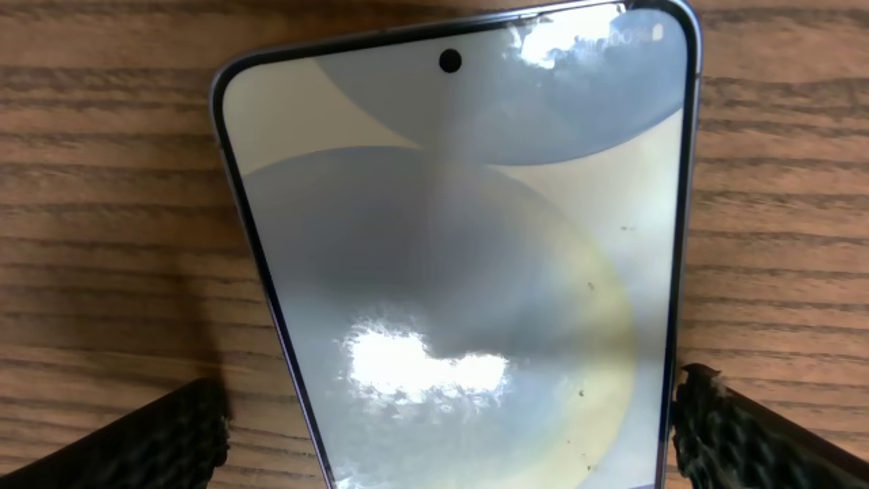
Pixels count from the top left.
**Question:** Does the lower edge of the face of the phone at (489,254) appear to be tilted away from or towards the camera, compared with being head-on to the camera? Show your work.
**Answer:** Normal (right, down, forward): x=0.01, y=0.37, z=-0.93
Result: Away from the camera

